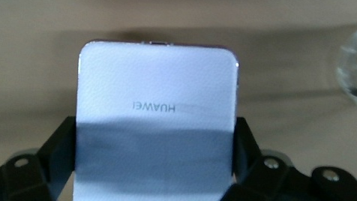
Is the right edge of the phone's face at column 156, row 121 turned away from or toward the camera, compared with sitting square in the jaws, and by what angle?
1 degree toward
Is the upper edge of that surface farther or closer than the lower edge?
closer
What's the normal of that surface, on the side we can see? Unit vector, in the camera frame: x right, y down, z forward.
(0.00, 0.25, -0.97)
